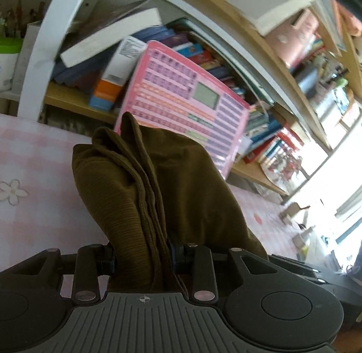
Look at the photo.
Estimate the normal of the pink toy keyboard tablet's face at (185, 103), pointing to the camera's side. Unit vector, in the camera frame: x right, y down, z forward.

[0.58, 0.35, -0.73]

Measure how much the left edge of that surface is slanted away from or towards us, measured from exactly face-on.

towards by 38°

